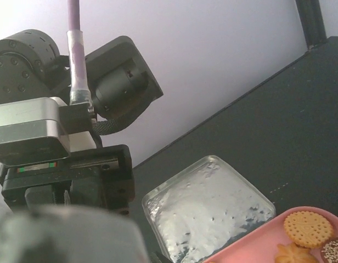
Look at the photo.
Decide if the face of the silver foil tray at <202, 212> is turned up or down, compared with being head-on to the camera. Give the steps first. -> Normal (right, down, forward): [-0.45, -0.72, -0.53]
Result: Up.
